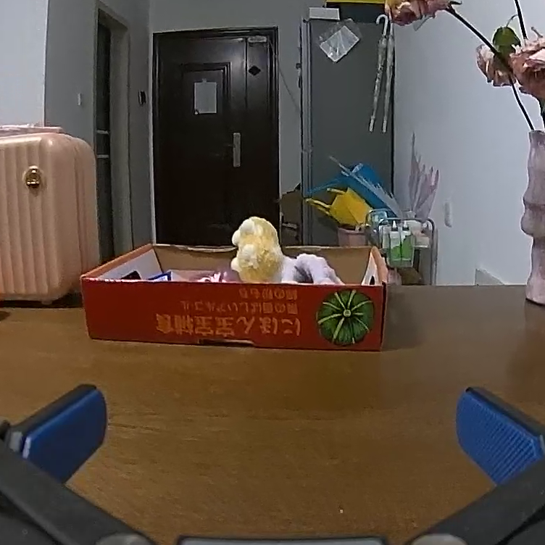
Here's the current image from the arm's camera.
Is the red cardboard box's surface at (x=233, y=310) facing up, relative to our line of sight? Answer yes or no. no
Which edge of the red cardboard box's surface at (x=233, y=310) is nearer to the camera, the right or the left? right
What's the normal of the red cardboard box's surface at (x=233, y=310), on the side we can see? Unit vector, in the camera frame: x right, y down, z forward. (-0.13, 0.26, -0.96)
